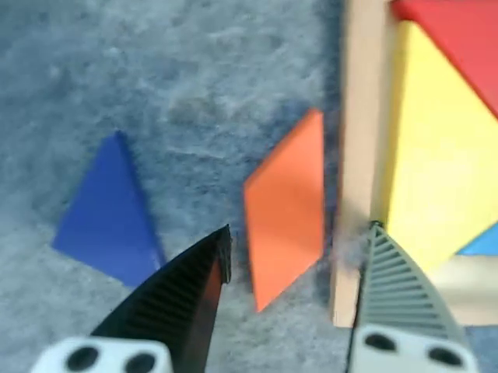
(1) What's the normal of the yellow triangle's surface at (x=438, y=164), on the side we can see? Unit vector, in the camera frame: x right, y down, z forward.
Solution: (-0.03, 0.35, -0.94)
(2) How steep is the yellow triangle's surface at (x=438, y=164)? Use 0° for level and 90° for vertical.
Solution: 2°
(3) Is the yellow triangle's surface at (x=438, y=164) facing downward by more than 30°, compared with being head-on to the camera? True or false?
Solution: false
